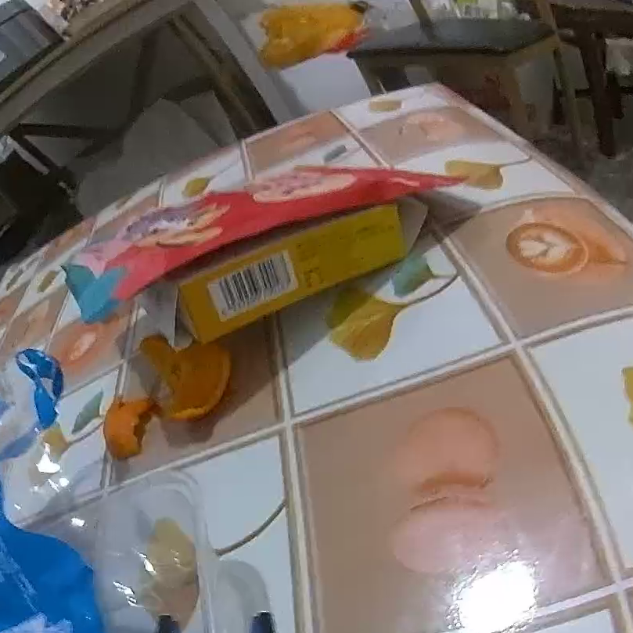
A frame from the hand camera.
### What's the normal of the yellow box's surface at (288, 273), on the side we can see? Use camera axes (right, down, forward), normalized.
(0.47, 0.30, -0.83)

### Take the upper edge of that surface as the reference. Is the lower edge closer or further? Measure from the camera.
Further

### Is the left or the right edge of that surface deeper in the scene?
The right edge

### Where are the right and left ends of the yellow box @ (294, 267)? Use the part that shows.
(408, 223) and (183, 320)

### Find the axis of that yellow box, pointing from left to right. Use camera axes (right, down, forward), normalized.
(0.85, -0.42, 0.33)

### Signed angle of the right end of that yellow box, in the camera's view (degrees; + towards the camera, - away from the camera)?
-21

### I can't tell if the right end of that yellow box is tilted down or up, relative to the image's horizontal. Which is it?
Up

